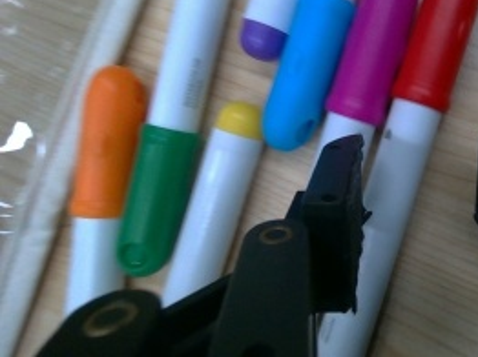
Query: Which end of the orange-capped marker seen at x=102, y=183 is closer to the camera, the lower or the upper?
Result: Upper.
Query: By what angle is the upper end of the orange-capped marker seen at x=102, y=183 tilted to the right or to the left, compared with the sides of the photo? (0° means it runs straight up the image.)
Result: Right by 8°.
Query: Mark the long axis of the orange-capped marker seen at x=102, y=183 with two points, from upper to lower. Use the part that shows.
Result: x=118, y=66 and x=85, y=312
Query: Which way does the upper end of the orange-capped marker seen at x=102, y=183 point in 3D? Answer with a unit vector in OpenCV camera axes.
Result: (0.10, -0.99, -0.12)
